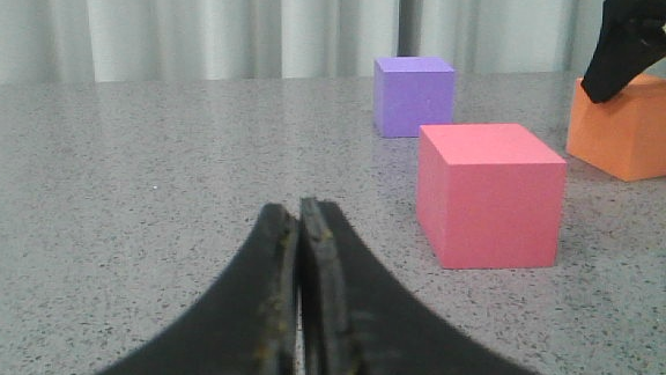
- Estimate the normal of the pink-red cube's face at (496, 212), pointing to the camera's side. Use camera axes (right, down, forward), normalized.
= x=0.07, y=0.43, z=-0.90
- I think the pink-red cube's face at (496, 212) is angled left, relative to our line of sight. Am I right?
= no
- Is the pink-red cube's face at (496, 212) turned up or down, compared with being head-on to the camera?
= down
